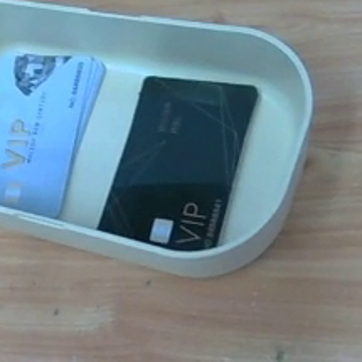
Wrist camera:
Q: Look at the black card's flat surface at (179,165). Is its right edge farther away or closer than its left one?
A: closer
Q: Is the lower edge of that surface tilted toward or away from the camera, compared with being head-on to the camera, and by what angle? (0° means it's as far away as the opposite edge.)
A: 23° toward
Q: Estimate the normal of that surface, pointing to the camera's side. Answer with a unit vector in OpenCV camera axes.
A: x=-0.15, y=-0.37, z=-0.92
